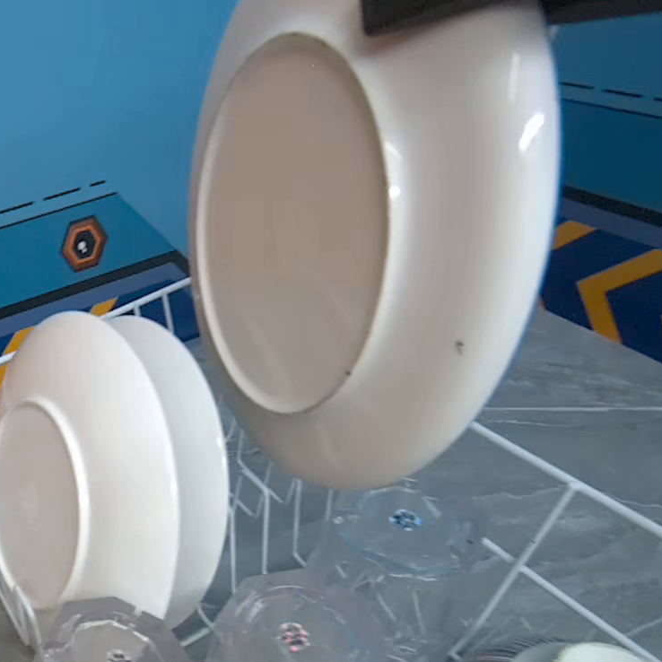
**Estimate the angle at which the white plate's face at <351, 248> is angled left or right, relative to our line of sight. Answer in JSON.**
{"direction": "left", "degrees": 47}

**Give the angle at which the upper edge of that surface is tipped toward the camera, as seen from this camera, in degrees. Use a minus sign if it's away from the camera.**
3

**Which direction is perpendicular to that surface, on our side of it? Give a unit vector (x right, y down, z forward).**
x=-0.74, y=0.10, z=-0.66

